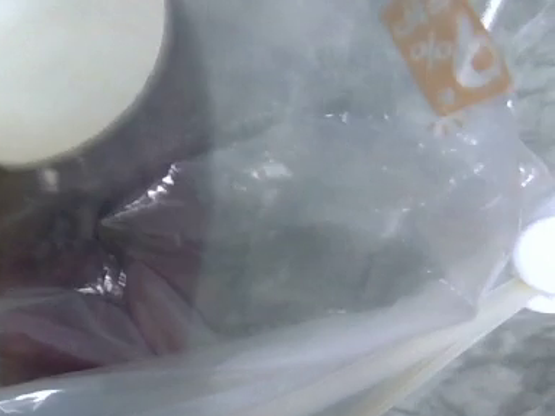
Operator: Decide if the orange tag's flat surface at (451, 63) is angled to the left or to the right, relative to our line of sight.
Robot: right
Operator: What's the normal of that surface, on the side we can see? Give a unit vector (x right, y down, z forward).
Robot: (0.33, 0.09, -0.94)
